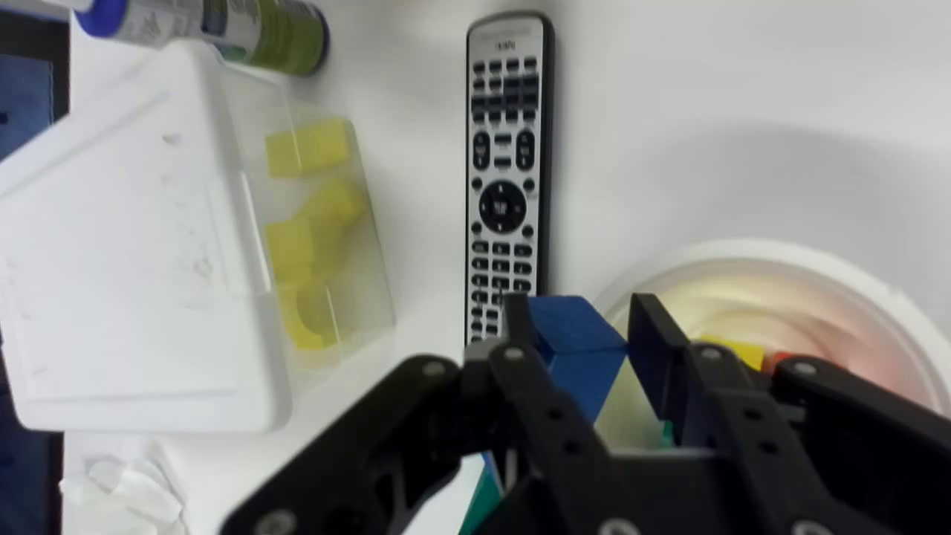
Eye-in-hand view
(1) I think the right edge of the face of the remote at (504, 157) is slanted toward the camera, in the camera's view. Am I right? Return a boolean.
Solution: True
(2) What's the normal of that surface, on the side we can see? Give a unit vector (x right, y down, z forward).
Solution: [-0.50, 0.13, -0.85]
